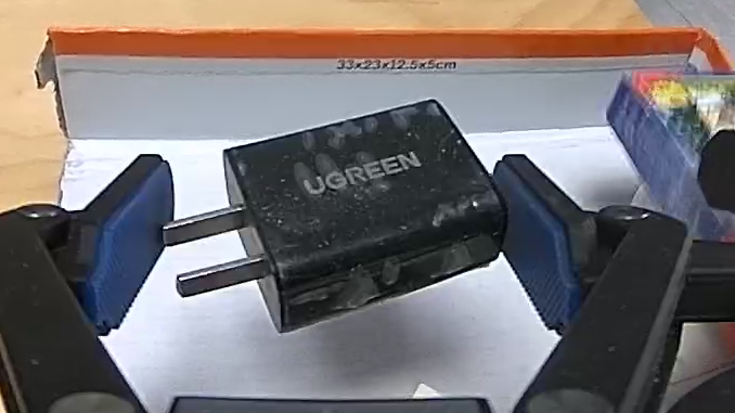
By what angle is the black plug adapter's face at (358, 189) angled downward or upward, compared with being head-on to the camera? up by 39 degrees
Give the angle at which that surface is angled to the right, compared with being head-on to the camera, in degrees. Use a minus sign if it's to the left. 2
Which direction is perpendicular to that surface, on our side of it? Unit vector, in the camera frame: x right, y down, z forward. (0.04, -0.61, -0.79)
